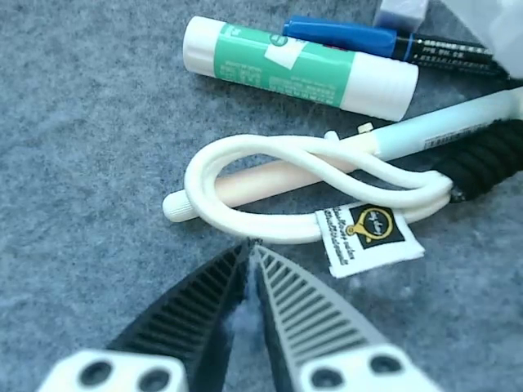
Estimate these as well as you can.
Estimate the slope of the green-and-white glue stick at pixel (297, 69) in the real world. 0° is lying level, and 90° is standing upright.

1°.

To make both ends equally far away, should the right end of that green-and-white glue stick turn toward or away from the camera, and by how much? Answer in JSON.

{"turn": "away", "degrees": 4}

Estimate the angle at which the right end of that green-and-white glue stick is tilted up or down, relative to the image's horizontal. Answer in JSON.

{"direction": "down", "degrees": 14}

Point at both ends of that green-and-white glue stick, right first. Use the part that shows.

(412, 97) and (183, 40)

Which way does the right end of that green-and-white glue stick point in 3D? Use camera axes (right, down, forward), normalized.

[0.96, 0.26, -0.07]

